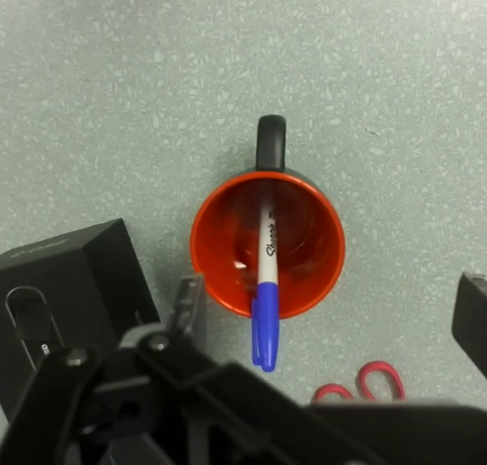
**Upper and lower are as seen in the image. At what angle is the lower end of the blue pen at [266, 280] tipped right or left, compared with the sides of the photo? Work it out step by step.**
Ends: lower [264, 371]; upper [269, 193]
Result: Left by 2 degrees.

